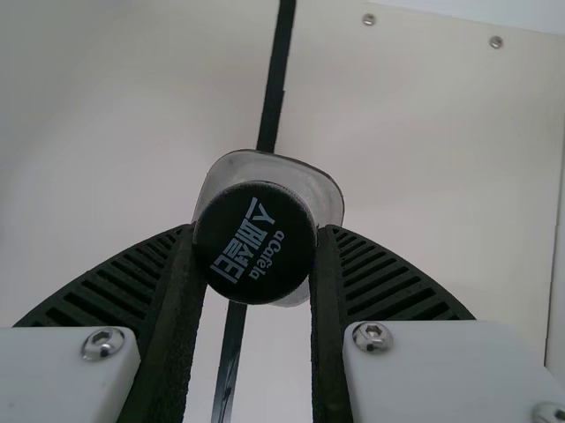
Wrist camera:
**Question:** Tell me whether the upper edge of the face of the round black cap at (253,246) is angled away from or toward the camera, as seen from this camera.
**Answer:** Toward

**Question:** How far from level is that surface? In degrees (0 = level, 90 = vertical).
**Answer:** 14 degrees

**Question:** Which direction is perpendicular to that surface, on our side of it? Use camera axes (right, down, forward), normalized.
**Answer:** [-0.05, 0.14, -0.99]

